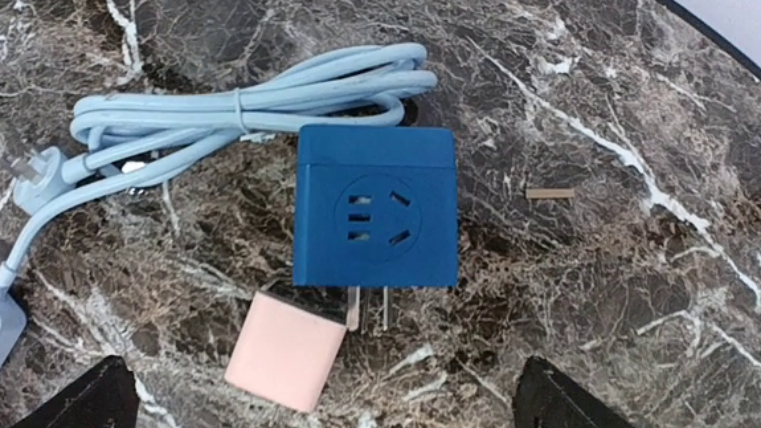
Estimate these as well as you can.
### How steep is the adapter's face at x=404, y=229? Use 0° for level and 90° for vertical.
1 degree

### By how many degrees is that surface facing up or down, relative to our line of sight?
up by 5 degrees

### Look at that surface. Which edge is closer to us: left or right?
left

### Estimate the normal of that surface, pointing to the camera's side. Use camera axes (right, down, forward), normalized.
[0.13, -0.12, -0.99]

